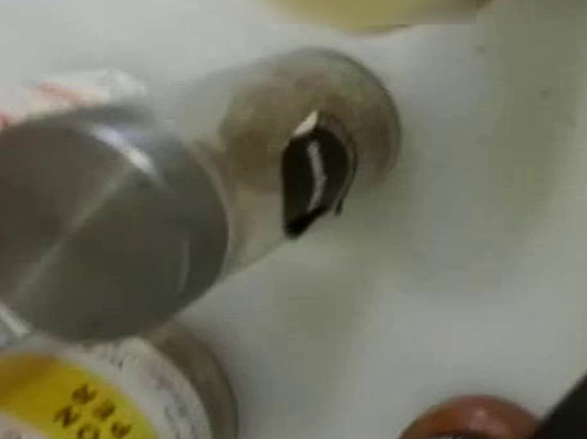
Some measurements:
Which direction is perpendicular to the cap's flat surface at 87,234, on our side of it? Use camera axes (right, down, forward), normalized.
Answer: x=-0.40, y=0.32, z=-0.86
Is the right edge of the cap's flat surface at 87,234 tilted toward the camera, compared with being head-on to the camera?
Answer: yes
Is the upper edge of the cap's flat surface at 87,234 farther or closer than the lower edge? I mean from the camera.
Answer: closer
